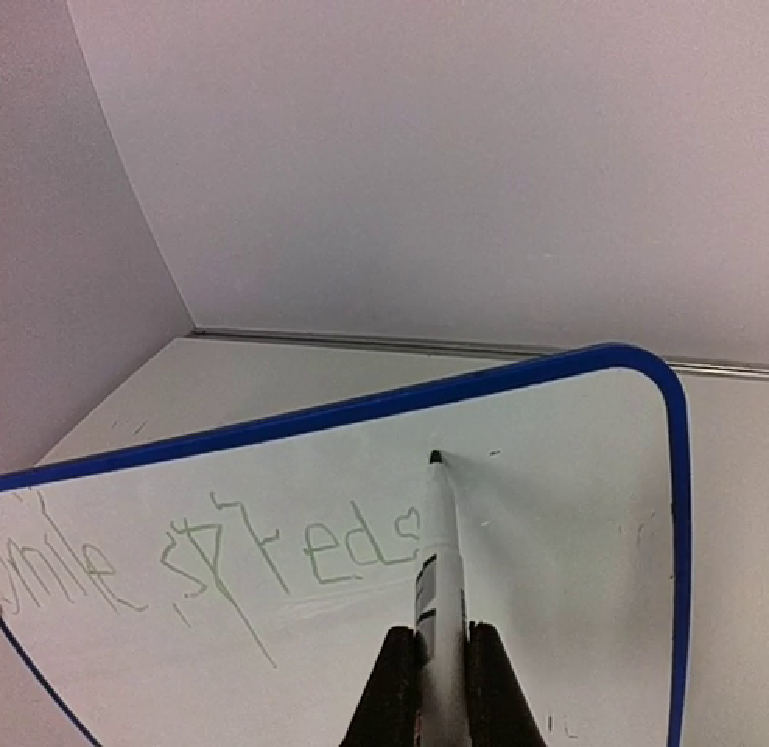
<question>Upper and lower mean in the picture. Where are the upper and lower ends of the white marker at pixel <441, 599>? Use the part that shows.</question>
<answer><437, 452> and <446, 746></answer>
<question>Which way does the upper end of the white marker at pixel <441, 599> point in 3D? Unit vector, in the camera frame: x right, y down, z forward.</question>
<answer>(0.08, -0.31, 0.95)</answer>
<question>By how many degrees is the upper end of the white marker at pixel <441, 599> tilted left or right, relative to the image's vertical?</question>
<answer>2 degrees left</answer>
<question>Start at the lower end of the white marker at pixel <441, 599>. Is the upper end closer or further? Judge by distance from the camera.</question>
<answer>further</answer>
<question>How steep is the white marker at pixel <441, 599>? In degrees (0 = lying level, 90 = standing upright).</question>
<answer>16 degrees</answer>
